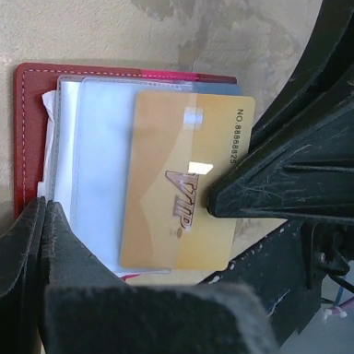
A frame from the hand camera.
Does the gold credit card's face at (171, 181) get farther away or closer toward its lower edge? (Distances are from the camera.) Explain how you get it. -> Normal (right, down, forward): x=0.36, y=0.25, z=-0.90
Result: farther away
